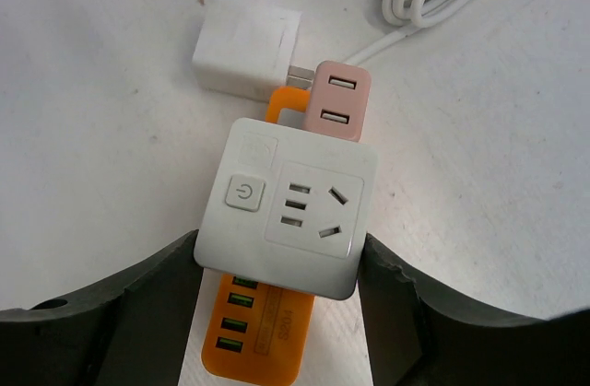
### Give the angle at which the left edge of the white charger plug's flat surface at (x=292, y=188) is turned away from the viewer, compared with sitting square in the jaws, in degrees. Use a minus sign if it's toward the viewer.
-1

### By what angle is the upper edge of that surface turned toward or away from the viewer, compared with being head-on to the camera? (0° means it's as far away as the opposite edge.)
14 deg away

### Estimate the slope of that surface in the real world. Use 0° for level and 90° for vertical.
4 deg

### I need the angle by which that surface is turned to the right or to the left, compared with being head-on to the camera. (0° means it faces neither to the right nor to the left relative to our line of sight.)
1 deg right

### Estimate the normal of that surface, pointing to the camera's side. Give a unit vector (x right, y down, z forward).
x=0.02, y=-0.23, z=-0.97

